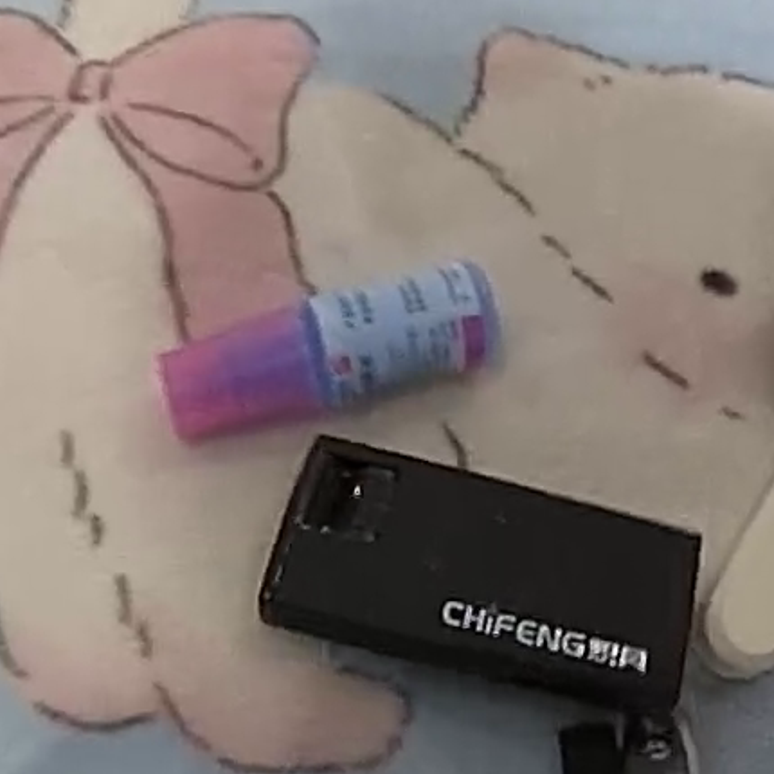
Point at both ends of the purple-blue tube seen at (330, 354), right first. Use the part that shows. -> (497, 308) and (165, 407)
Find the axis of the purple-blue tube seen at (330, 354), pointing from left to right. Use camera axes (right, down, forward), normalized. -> x=0.96, y=-0.27, z=0.08
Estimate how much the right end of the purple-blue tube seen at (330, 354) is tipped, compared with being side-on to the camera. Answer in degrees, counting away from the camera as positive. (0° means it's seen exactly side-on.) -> 2
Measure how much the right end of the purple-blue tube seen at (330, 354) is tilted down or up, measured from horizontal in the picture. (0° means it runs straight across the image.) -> Up by 17 deg.
